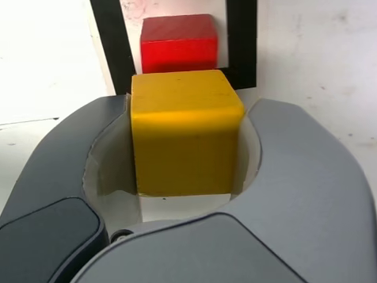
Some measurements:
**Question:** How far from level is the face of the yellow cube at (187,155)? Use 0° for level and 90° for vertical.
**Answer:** 9 deg.

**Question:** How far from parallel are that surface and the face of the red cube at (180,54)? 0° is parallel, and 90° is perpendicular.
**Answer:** 6 deg.

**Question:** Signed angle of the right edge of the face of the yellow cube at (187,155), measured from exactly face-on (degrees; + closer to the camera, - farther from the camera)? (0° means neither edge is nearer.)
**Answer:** -6

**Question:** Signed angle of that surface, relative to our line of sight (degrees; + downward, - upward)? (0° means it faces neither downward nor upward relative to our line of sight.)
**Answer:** 34

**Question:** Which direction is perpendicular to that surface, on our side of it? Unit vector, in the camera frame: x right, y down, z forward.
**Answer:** [0.10, 0.51, -0.85]

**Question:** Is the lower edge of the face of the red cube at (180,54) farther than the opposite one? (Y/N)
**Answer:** Y

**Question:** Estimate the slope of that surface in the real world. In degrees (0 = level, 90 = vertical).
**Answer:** 3 deg.

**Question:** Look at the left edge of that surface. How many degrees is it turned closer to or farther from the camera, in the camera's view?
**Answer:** 3 deg closer.

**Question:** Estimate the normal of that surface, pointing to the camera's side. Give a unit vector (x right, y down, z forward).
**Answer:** [0.06, 0.60, -0.80]

